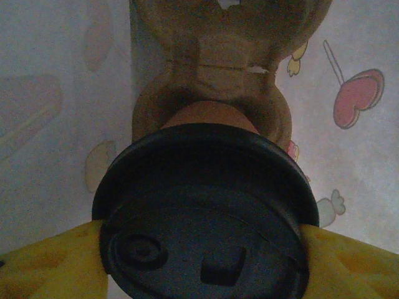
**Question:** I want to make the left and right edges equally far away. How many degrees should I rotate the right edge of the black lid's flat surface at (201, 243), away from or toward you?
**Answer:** Turn it 6° away from me

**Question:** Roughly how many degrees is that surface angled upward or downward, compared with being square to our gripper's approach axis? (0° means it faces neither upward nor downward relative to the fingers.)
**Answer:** 0°

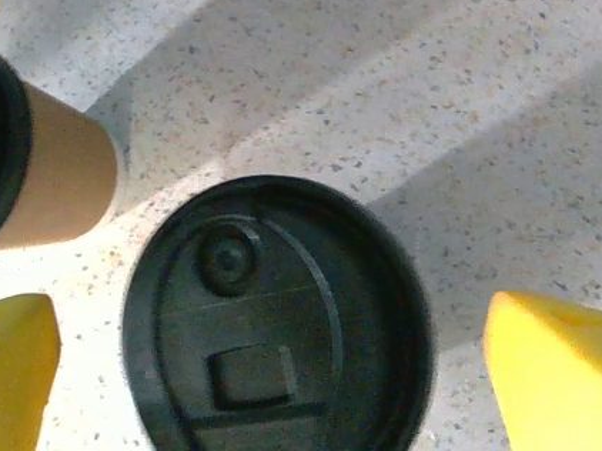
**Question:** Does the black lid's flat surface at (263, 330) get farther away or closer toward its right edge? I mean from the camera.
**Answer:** Closer

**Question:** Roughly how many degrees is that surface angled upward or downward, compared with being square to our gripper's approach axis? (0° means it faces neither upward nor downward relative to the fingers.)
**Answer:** 40° up

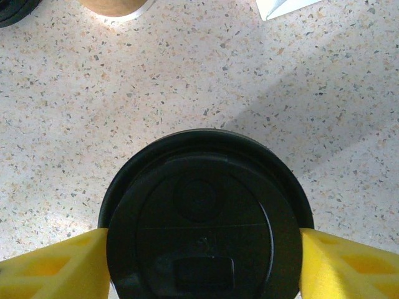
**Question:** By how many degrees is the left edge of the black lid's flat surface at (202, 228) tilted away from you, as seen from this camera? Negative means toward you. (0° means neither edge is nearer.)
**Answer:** 2

